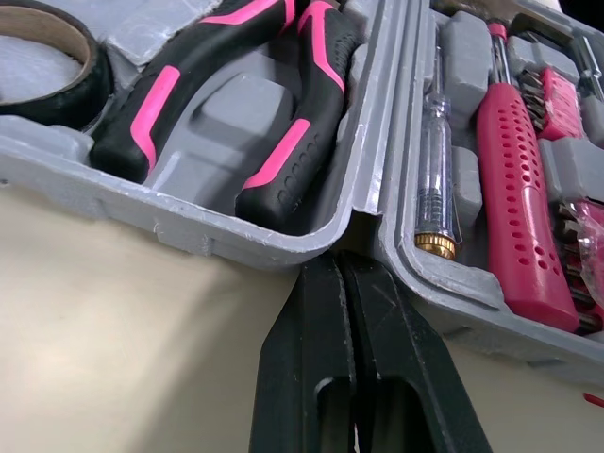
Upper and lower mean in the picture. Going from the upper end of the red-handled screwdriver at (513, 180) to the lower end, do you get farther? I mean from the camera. No.
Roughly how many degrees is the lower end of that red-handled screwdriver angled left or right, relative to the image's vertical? Right by 8 degrees.
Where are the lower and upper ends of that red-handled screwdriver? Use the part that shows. (533, 332) and (492, 23)
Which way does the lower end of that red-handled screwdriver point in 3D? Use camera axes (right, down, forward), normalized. [-0.24, 0.77, -0.58]
